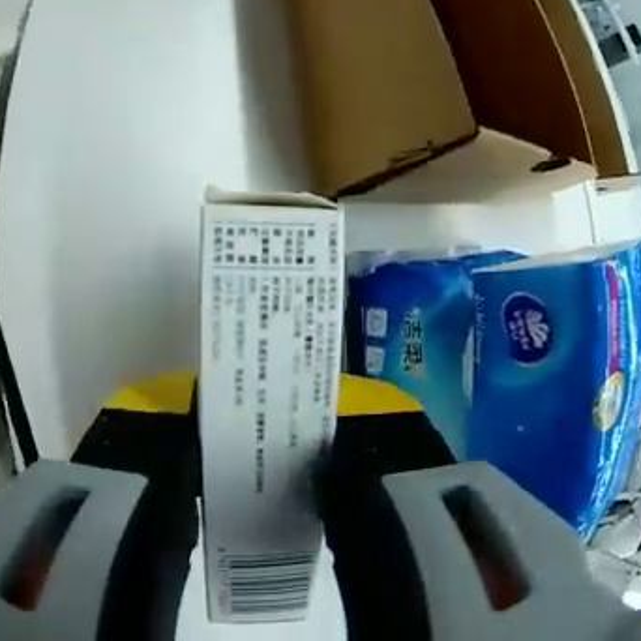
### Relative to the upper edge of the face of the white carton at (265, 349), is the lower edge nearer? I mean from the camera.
Nope

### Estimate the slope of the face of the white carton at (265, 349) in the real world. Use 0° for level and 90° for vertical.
20°

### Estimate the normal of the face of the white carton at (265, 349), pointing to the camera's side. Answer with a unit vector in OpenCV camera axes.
(0.25, 0.20, -0.95)

